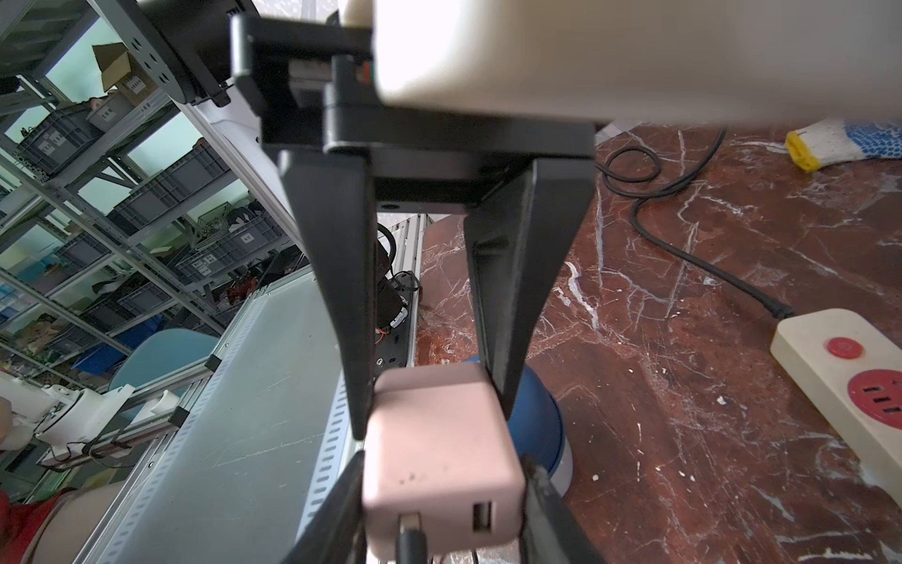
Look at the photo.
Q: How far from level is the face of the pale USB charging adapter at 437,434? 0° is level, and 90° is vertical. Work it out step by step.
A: Normal (right, down, forward): (0.00, -0.91, -0.42)
Up: (-0.42, -0.70, -0.57)
Result: 29 degrees
